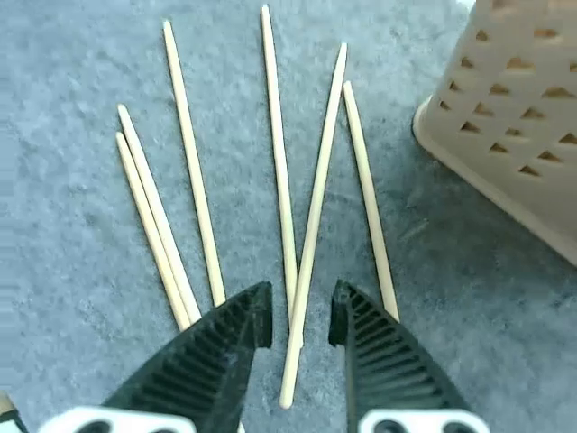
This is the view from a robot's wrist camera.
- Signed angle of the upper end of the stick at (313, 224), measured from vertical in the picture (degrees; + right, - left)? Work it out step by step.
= Ends: upper (342, 43); lower (283, 408)
Result: 9
